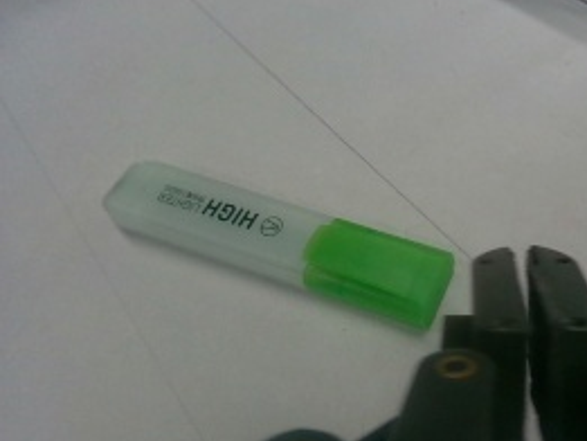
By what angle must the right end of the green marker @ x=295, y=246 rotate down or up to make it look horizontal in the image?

turn it 18° up

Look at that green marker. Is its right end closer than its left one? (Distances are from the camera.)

yes

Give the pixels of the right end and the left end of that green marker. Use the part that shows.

x=444, y=295 and x=110, y=185

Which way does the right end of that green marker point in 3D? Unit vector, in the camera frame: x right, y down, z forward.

[0.79, 0.25, -0.57]

